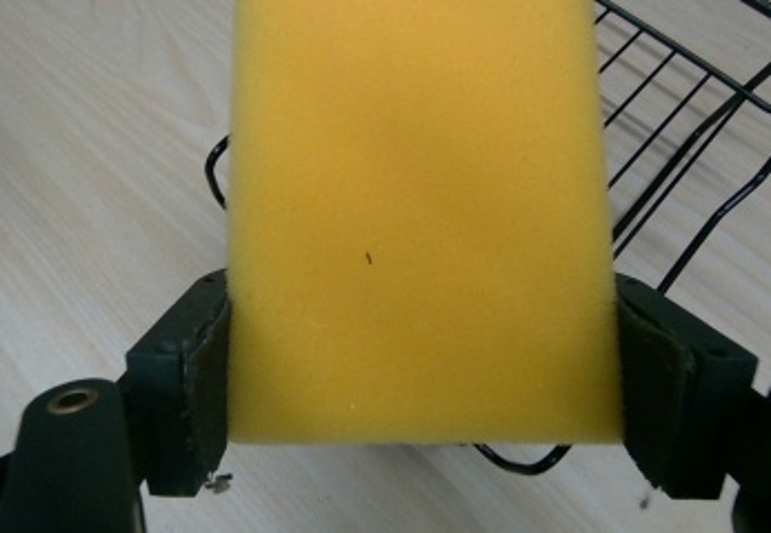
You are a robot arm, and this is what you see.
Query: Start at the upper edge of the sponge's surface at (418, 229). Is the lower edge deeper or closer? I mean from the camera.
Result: closer
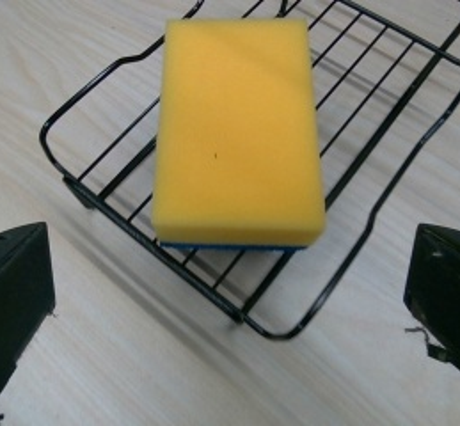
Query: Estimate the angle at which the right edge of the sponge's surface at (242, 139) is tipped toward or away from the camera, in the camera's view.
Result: away from the camera by 4 deg
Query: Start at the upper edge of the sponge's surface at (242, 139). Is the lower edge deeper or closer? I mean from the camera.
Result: closer
